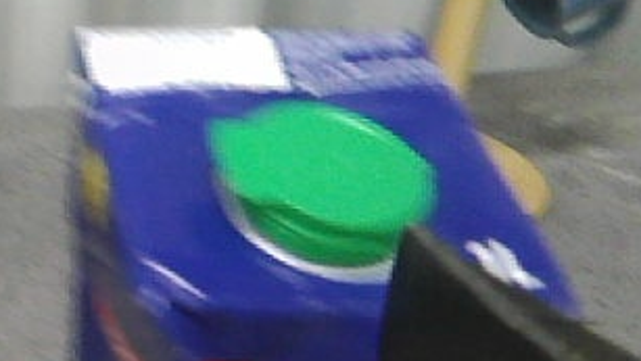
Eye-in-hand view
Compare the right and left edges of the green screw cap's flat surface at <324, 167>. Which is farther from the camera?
right

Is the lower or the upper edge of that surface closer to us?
lower

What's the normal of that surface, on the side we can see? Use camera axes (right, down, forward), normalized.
x=0.25, y=-0.73, z=-0.64

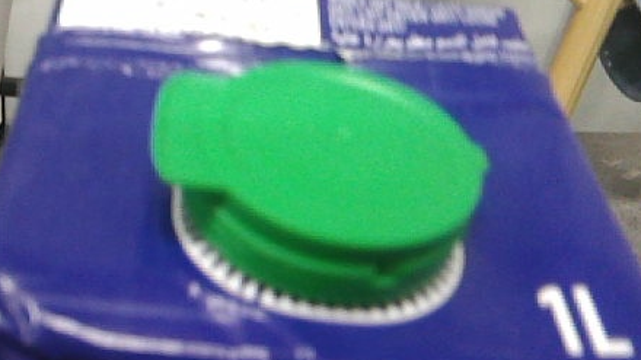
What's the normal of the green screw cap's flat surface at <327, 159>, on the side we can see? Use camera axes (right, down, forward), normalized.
x=0.22, y=-0.69, z=-0.69

